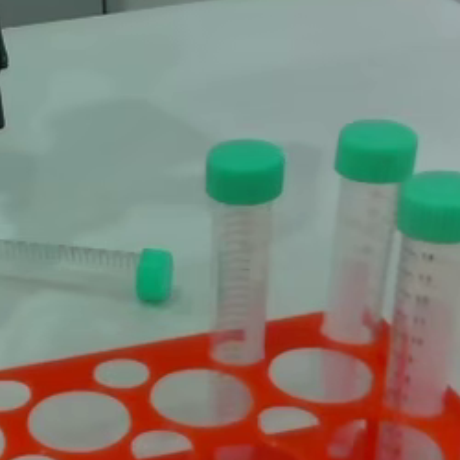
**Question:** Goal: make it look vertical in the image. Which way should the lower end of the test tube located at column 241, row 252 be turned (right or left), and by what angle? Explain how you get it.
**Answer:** Ends: lower column 237, row 364; upper column 246, row 140
Result: turn it right by 2°

